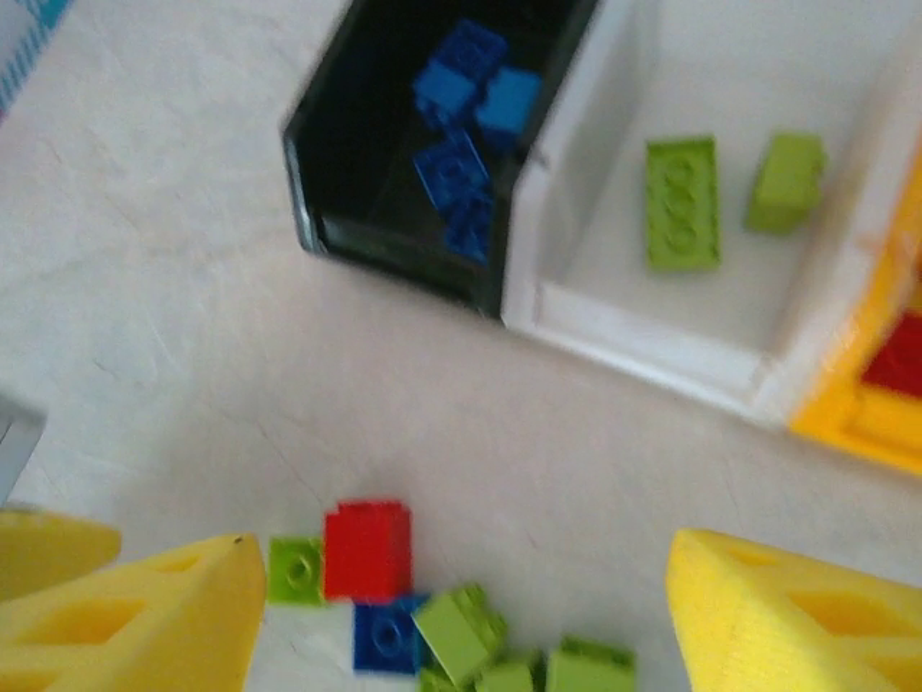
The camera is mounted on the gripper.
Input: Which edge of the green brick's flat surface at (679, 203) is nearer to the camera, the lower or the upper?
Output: The lower edge
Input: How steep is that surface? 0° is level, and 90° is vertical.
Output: 1°
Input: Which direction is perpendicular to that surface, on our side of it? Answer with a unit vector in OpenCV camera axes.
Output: (-0.28, -0.22, -0.93)
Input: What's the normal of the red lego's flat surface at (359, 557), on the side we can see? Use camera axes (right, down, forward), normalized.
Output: (-0.26, -0.23, -0.94)
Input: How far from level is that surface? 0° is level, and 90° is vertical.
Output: 2°
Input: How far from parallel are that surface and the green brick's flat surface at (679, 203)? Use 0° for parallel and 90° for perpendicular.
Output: 1°
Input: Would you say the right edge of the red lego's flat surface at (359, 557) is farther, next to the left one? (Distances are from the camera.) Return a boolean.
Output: False
